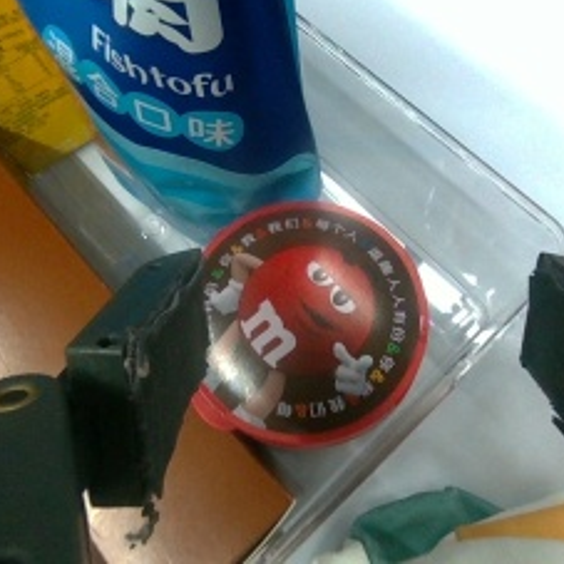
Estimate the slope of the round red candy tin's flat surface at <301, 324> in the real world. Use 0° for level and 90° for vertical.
5 degrees
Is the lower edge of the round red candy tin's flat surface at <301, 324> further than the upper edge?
No
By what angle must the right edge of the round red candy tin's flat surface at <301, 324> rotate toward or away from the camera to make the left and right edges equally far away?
Turn it away from the camera by 6 degrees
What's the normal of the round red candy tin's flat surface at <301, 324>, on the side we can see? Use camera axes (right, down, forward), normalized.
[-0.13, -0.25, -0.96]
